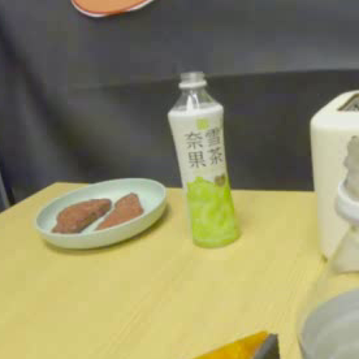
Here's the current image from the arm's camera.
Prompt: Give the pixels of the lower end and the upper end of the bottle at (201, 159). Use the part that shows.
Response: (219, 246) and (190, 71)

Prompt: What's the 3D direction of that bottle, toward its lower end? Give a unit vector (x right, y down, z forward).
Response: x=0.17, y=0.95, z=0.25

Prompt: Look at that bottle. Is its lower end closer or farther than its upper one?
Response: Farther.

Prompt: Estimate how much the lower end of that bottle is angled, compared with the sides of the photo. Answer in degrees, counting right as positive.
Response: 9

